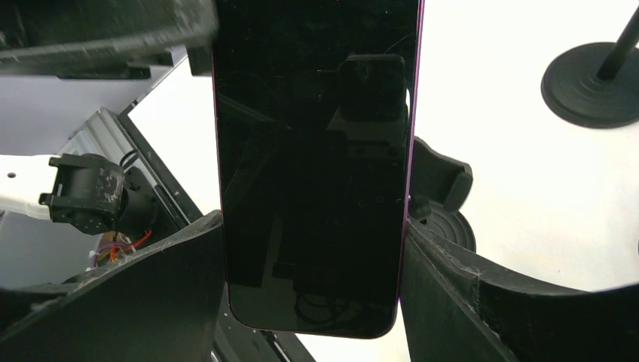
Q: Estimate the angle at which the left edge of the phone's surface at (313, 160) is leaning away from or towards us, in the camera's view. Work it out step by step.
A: Normal (right, down, forward): [-0.09, 0.28, -0.96]
Result: 6 degrees away
